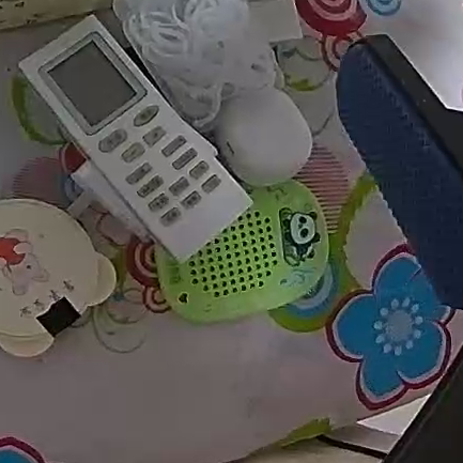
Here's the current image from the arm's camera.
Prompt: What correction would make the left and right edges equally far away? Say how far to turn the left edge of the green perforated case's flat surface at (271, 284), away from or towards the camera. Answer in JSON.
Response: {"turn": "away", "degrees": 21}

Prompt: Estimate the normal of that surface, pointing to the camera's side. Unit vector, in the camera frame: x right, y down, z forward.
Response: [0.30, -0.05, -0.95]

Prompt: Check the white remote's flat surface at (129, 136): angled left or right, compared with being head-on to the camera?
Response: right

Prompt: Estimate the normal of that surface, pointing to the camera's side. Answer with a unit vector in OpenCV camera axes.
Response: [0.29, -0.06, -0.96]

